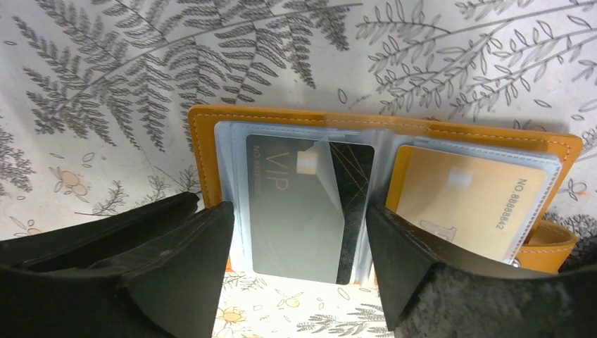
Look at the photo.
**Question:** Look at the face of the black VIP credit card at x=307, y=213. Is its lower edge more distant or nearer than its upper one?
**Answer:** More distant

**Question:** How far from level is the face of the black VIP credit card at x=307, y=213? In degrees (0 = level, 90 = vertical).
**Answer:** 2 deg

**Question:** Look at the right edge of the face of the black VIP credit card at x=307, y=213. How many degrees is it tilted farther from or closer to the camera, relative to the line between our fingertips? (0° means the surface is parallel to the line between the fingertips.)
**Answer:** 7 deg closer

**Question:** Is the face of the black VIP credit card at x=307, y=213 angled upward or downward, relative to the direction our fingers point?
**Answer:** Up

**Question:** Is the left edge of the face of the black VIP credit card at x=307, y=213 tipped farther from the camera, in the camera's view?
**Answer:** Yes

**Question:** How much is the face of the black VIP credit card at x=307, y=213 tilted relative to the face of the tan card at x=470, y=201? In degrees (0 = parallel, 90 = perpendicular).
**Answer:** 7 deg

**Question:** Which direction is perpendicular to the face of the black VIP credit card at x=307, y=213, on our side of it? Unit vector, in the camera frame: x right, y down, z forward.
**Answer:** [-0.14, 0.47, -0.87]

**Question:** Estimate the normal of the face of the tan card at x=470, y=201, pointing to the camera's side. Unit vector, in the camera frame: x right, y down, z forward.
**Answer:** [-0.25, 0.40, -0.88]

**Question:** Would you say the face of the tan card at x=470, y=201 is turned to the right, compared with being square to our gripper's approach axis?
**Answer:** No

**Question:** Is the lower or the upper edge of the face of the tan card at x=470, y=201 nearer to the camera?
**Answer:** Upper

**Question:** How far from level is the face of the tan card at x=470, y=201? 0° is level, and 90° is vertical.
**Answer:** 10 deg

